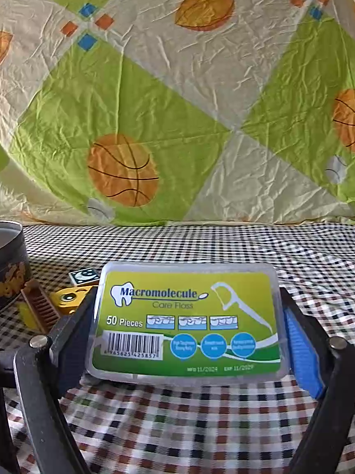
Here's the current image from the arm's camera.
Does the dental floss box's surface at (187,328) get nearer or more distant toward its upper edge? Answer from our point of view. More distant
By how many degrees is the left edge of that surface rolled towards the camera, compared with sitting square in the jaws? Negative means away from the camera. 0
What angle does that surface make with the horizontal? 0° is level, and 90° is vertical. 36 degrees
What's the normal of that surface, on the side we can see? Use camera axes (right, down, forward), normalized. (-0.02, -0.58, -0.82)
